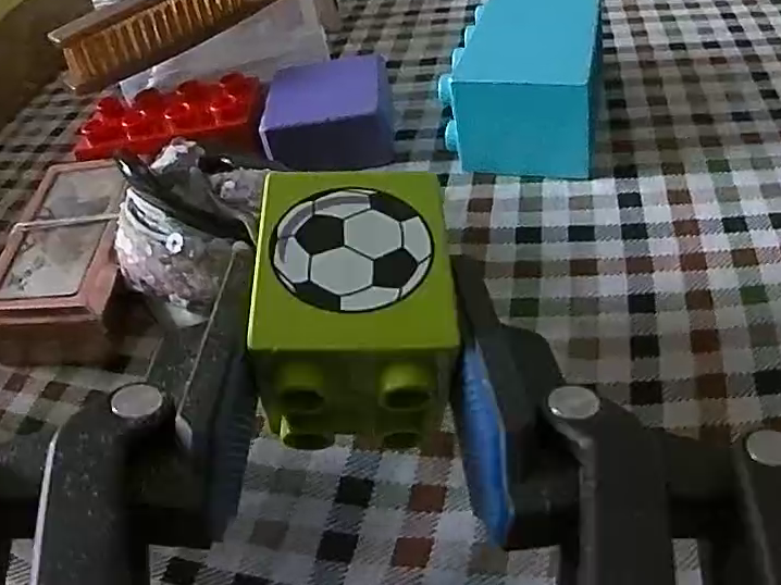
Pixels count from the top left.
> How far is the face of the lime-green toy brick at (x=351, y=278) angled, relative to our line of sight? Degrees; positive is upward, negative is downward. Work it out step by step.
Normal (right, down, forward): x=0.04, y=-0.56, z=-0.83
Result: 35
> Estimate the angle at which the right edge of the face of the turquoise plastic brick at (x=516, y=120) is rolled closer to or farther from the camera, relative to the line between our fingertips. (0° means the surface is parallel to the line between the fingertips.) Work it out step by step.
Normal (right, down, forward): x=-0.33, y=0.70, z=-0.63
Line between the fingertips: x=1.00, y=-0.01, z=0.07
Result: closer by 22 deg
